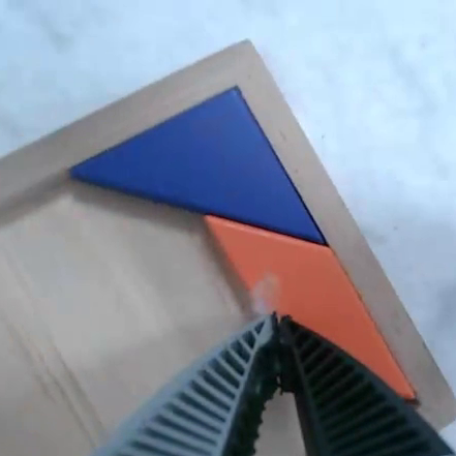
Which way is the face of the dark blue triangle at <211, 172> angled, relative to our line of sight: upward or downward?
up
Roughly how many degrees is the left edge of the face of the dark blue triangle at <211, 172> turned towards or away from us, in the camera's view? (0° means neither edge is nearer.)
away by 5°
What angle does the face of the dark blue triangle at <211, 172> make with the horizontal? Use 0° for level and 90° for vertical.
2°
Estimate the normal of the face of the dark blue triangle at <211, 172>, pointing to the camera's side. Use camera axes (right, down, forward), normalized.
x=-0.05, y=-0.09, z=-1.00
